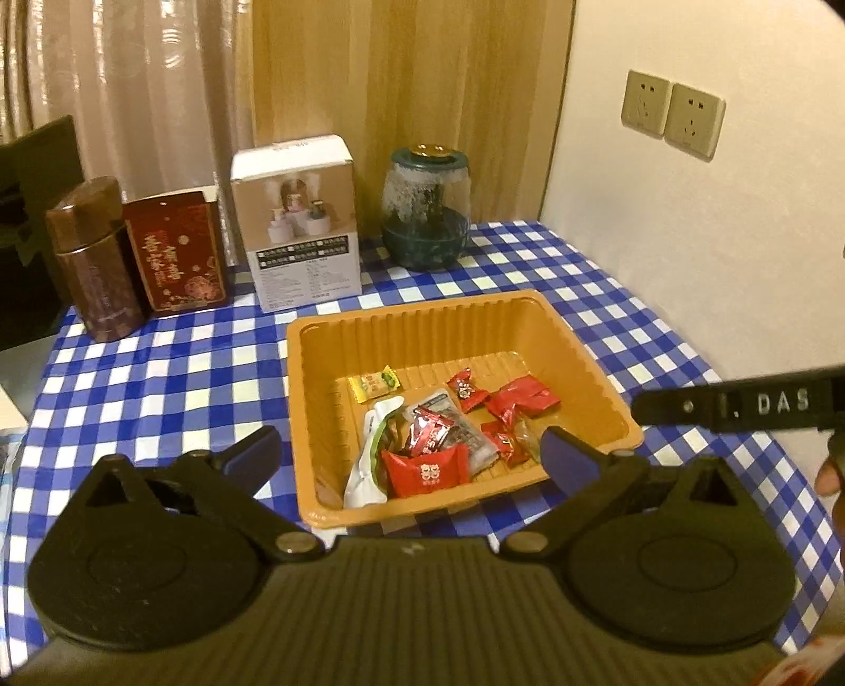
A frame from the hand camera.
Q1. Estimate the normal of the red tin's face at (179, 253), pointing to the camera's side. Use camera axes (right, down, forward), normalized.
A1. x=0.36, y=0.64, z=-0.68

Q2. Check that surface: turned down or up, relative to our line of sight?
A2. down

